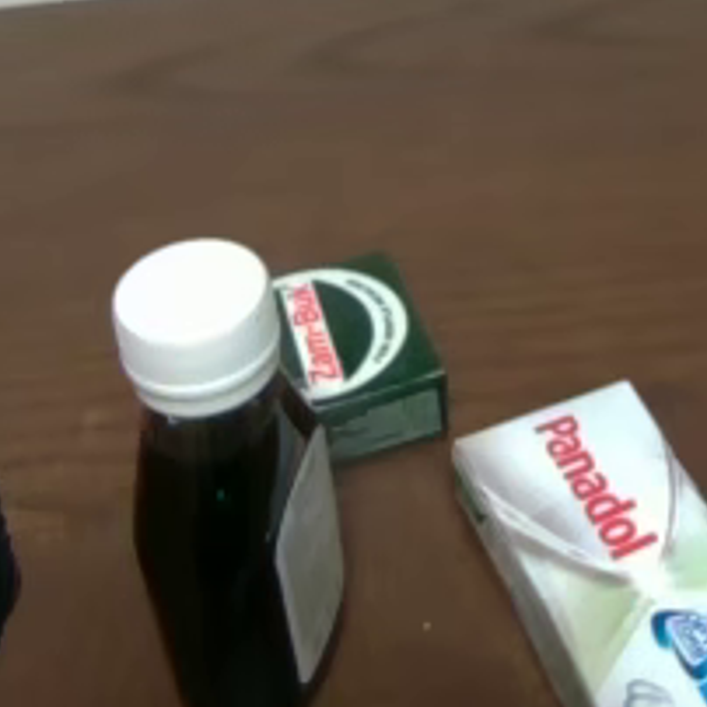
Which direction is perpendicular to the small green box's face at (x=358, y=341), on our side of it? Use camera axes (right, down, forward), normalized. [-0.08, -0.71, -0.70]
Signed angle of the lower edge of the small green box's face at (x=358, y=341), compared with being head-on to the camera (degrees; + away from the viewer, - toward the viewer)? -46
